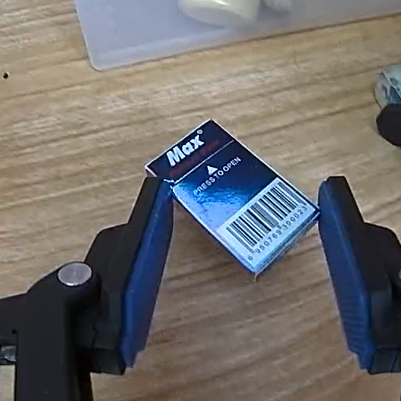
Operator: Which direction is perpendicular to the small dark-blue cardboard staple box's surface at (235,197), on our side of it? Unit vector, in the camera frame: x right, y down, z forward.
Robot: [-0.09, -0.40, -0.91]
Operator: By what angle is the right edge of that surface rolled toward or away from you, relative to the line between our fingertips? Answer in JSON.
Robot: {"direction": "toward", "degrees": 1}
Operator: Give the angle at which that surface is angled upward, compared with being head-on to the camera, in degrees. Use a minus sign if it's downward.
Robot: 24
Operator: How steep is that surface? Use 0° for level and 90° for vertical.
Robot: 7 degrees
